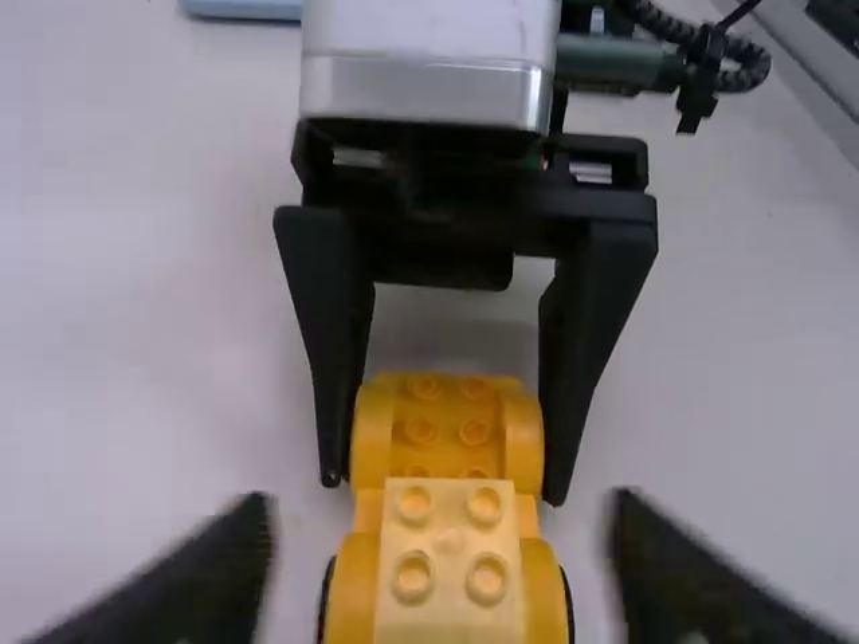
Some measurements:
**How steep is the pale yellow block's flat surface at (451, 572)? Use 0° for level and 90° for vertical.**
3°.

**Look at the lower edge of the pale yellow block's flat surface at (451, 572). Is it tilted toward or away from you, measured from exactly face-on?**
Toward me.

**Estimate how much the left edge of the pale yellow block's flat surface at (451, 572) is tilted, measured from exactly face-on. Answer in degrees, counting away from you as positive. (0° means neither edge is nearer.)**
-4

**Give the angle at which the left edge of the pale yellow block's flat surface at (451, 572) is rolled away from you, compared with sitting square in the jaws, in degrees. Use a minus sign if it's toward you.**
-3

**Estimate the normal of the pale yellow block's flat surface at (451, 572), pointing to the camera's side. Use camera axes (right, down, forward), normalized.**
x=0.04, y=-0.60, z=-0.80

